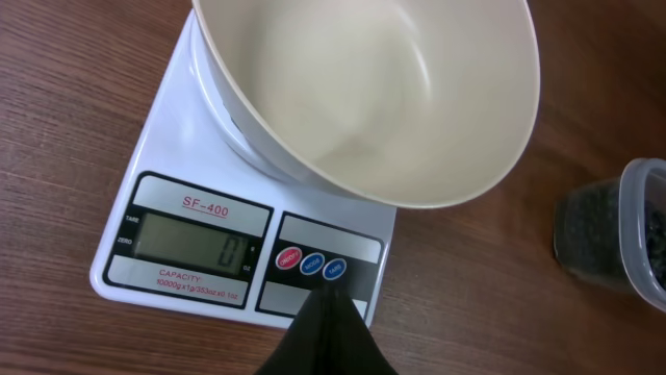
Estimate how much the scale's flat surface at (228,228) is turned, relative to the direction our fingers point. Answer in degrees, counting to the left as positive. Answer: -26
